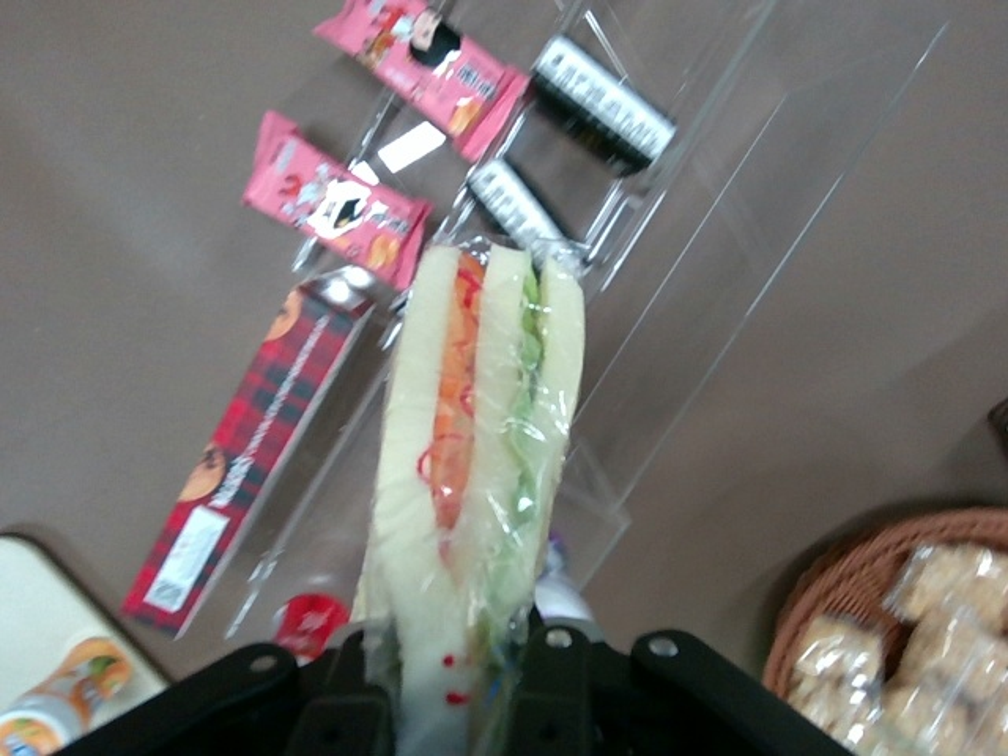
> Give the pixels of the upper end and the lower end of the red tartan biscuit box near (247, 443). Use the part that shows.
(335, 288) and (146, 623)
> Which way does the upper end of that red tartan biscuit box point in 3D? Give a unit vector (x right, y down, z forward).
[0.53, -0.83, -0.17]
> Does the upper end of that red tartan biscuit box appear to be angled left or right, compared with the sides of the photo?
right
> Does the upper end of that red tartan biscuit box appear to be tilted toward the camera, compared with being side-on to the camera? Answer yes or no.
yes
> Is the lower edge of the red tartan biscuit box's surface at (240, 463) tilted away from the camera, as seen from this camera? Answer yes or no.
yes
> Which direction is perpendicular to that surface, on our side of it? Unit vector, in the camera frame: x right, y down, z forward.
[0.08, 0.24, -0.97]
